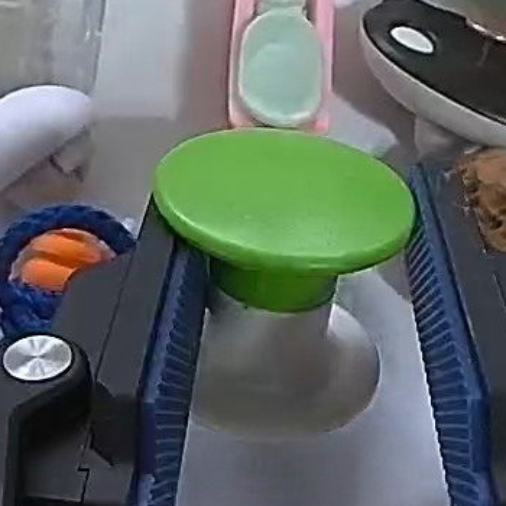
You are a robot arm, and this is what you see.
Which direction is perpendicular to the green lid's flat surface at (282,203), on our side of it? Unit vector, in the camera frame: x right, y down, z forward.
(0.12, -0.67, -0.73)

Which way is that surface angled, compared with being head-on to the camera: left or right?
Right

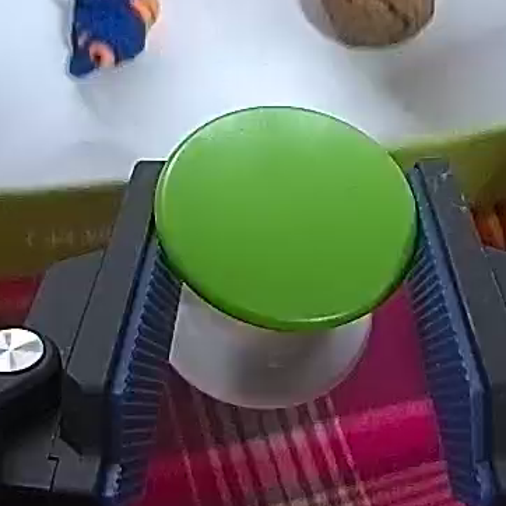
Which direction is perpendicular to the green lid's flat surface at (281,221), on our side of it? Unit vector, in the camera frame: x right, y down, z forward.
(0.09, -0.46, -0.88)

